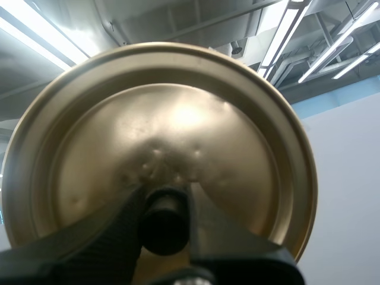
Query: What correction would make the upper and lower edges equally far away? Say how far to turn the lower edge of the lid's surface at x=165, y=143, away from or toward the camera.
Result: turn it 5° toward the camera
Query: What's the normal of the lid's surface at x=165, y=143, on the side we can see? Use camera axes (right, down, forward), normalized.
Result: [0.01, 0.07, -1.00]
